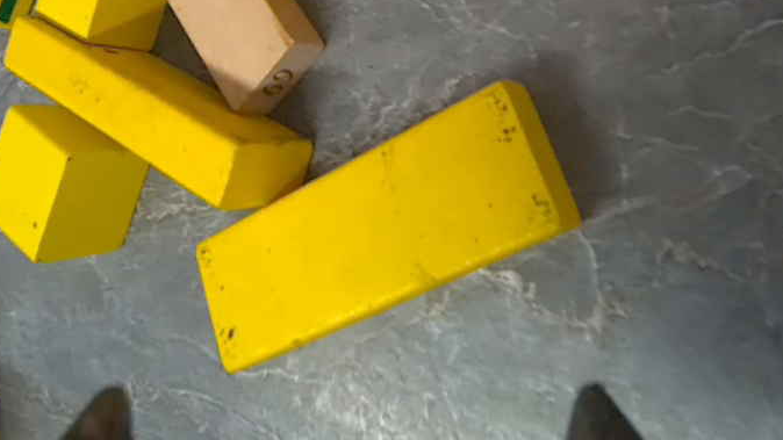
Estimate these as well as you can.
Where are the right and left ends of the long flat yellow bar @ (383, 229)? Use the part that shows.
(553, 142) and (207, 317)

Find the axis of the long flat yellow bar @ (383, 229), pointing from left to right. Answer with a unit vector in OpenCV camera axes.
x=0.80, y=-0.37, z=-0.48

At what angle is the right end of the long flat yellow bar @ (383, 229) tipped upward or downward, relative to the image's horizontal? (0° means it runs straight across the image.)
27 deg up

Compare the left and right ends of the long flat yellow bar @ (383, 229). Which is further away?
left

